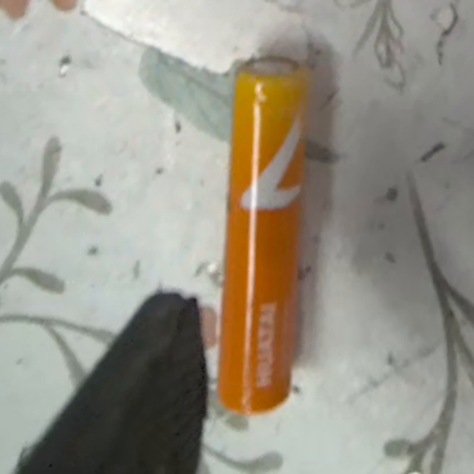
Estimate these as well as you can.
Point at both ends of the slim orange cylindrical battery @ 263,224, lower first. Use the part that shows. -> 252,414 and 273,58
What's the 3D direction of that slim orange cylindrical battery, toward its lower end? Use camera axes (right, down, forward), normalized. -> (-0.03, 0.92, 0.39)
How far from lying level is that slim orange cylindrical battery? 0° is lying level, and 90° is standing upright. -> 0 degrees
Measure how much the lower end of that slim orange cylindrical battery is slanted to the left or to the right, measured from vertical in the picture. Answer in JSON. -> {"direction": "left", "degrees": 3}
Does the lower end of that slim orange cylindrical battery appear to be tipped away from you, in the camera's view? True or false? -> true
